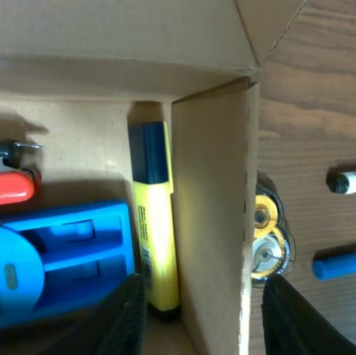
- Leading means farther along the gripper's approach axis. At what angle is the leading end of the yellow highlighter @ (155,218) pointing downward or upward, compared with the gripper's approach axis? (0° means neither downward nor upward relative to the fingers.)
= 72 degrees up
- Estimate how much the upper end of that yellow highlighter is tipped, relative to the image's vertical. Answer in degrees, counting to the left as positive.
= 4
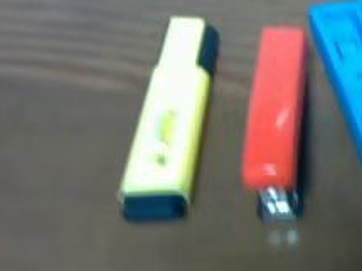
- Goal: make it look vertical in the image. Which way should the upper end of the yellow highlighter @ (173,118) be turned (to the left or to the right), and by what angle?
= turn it 14 degrees left
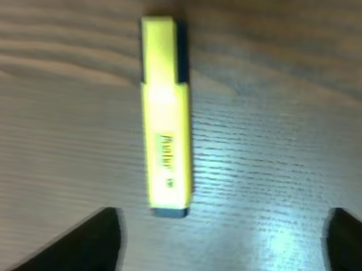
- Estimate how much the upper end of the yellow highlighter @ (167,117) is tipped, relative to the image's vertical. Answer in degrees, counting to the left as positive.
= 3
